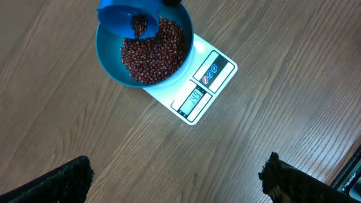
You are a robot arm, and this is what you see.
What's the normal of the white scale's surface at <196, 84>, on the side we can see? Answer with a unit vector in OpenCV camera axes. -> [-0.10, -0.02, -0.99]
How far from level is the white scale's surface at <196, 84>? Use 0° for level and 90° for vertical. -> 4°
